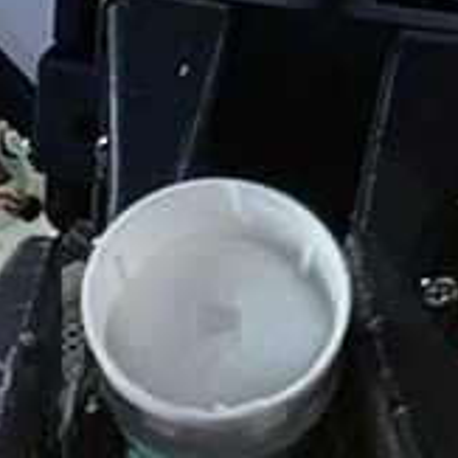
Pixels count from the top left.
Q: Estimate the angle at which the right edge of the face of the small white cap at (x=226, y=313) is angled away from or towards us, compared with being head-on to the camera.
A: away by 1 deg
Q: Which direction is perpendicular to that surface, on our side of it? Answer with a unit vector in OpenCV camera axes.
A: (0.03, -0.19, -0.98)
